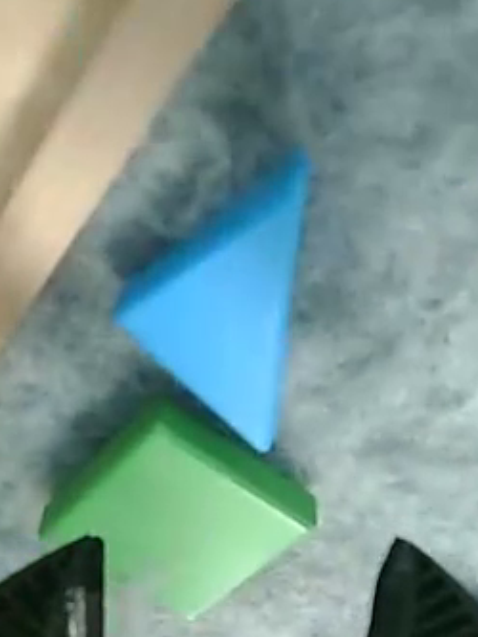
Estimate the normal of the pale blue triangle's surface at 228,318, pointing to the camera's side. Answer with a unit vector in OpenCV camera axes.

(0.00, 0.59, -0.81)

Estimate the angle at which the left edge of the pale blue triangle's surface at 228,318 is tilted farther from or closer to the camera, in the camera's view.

Farther from the camera by 1°

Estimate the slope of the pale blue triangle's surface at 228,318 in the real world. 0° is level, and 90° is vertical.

2°

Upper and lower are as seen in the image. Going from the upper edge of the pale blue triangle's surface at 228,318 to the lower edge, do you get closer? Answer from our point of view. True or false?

False

